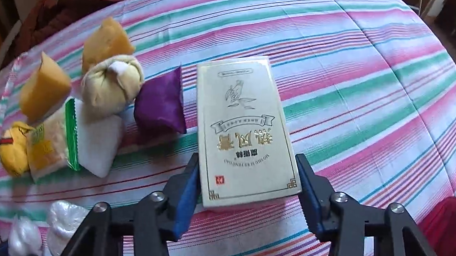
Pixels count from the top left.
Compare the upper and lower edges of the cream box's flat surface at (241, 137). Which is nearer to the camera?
lower

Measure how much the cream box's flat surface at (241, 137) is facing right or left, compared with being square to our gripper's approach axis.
1 degree right

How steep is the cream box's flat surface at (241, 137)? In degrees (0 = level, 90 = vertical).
1 degree

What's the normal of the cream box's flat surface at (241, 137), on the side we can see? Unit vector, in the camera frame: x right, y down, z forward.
[-0.07, -0.40, -0.91]

